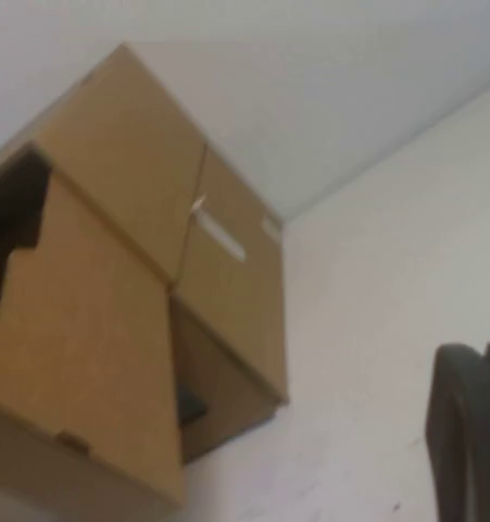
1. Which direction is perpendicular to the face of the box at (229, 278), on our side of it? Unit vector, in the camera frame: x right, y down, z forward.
x=0.78, y=-0.52, z=-0.34
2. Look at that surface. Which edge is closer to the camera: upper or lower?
Lower
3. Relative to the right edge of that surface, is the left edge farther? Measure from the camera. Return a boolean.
False
